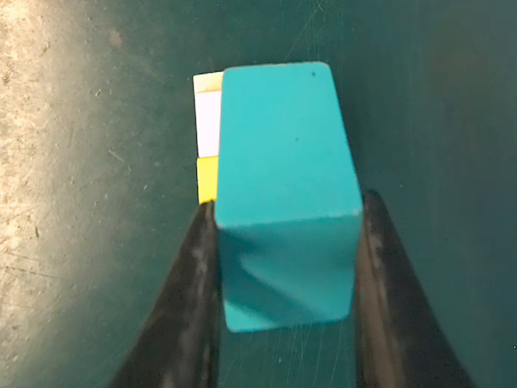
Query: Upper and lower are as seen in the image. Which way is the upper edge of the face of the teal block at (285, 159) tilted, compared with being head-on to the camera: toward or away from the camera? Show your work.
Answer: Normal (right, down, forward): x=-0.12, y=-0.64, z=-0.76
Result: away from the camera
